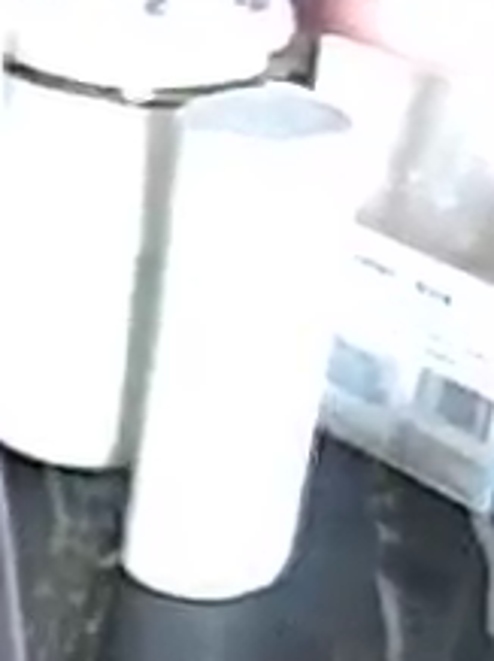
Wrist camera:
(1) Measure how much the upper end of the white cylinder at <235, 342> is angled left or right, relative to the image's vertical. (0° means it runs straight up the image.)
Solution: Right by 8 degrees.
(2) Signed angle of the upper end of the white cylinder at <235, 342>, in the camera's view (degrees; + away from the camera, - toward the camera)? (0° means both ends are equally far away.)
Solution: -26
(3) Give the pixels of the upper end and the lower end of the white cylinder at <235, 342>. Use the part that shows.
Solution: <272, 82> and <195, 601>
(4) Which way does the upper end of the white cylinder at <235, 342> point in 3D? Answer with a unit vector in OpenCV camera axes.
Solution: x=0.14, y=-0.90, z=-0.42
